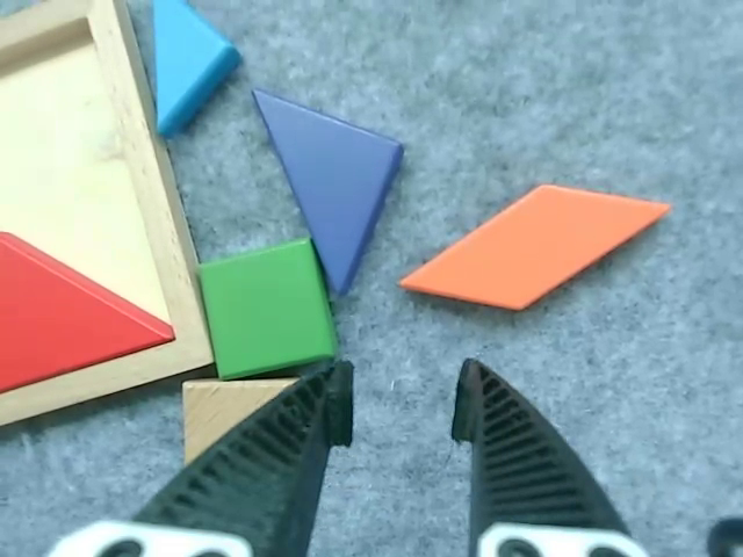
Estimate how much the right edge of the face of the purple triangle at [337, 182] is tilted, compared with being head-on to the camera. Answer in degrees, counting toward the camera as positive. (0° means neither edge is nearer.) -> 12
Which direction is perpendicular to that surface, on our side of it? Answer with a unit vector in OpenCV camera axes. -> [-0.15, -0.02, -0.99]
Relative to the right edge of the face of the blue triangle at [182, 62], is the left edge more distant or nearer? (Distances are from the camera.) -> More distant.
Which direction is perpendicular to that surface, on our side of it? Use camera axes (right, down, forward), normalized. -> [-0.15, -0.01, -0.99]
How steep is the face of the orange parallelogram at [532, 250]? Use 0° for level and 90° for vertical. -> 2 degrees.
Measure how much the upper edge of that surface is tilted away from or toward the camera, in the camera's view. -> Away from the camera by 4 degrees.
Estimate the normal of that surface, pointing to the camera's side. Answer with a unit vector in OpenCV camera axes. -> [-0.15, -0.02, -0.99]
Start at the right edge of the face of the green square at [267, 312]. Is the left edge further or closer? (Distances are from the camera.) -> Further.
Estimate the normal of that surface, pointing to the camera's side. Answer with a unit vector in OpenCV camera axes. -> [-0.16, -0.04, -0.99]
